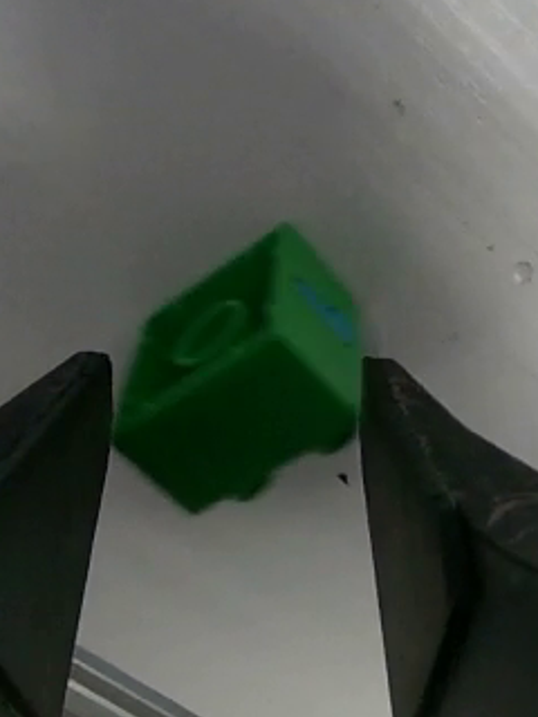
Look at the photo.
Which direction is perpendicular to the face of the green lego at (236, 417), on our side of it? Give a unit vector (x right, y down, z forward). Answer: x=-0.06, y=0.58, z=-0.81
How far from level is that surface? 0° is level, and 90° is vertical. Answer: 1 degree
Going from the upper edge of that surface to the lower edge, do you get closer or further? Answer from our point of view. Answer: further
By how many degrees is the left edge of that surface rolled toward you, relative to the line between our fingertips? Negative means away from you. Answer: -3
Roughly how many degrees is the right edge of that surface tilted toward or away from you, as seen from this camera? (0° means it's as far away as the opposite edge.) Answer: toward me by 7 degrees
